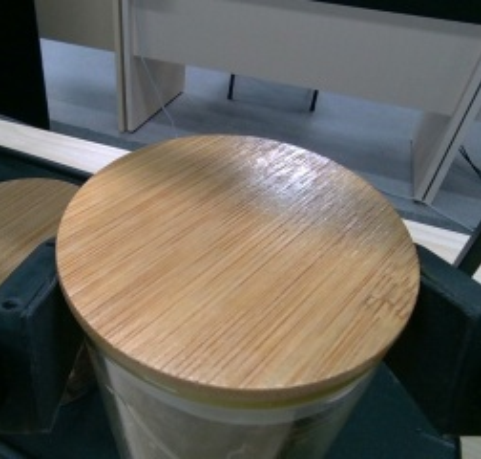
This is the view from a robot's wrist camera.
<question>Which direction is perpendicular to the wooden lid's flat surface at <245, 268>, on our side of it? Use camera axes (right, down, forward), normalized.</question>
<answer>(0.12, -0.71, -0.69)</answer>
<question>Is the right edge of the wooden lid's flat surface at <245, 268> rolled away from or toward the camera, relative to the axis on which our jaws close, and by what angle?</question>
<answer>1 degree away</answer>
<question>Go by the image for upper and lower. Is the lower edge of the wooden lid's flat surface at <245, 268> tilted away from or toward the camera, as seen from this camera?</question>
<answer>toward</answer>
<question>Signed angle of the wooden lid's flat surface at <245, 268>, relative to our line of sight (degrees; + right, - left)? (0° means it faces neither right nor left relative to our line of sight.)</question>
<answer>10</answer>
